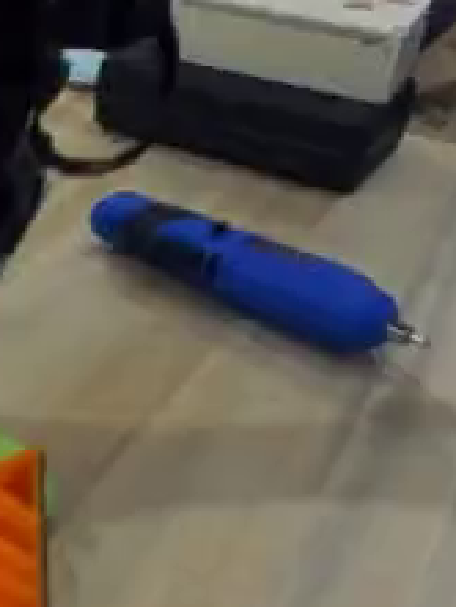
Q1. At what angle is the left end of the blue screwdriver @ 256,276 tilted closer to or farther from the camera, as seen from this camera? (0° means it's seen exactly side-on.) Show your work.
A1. Ends: left 94,206; right 424,348
Axis, right to left (right, down, forward): [-0.81, -0.38, 0.45]
Result: farther from the camera by 27 degrees

